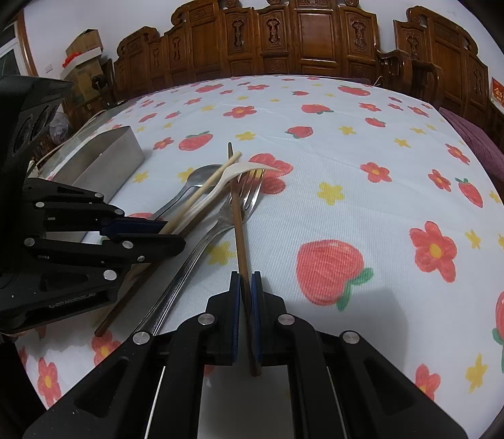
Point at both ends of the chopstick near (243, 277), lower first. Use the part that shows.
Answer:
(254, 376) and (234, 178)
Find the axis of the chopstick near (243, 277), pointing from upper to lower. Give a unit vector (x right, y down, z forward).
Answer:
x=0.11, y=0.78, z=-0.62
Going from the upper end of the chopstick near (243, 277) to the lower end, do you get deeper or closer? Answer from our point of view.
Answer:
closer
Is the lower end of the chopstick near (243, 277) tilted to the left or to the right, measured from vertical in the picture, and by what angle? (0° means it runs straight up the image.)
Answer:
6° right
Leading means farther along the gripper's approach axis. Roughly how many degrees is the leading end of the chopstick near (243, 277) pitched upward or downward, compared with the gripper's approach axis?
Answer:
39° up
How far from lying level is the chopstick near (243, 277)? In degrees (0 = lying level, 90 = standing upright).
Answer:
3°
